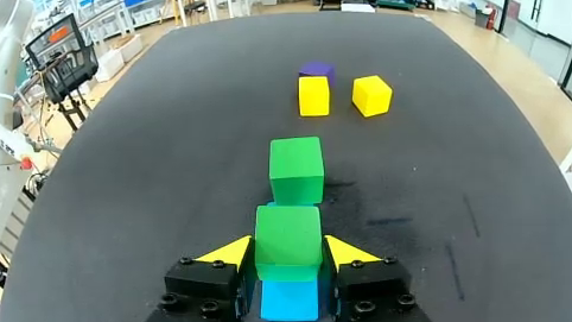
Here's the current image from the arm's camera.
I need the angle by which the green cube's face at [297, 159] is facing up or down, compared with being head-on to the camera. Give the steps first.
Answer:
Normal (right, down, forward): (-0.09, -0.61, -0.79)
Result: Up by 38°.
